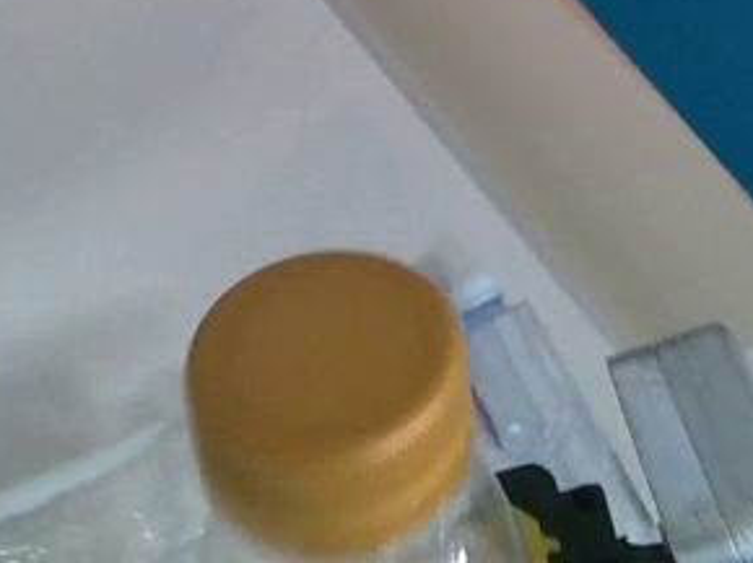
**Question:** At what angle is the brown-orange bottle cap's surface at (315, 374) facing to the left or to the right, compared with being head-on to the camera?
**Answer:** 8° to the left

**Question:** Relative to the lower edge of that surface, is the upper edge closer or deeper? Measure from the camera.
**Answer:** Deeper

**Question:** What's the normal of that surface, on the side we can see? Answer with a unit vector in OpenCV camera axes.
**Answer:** (-0.08, -0.62, -0.78)

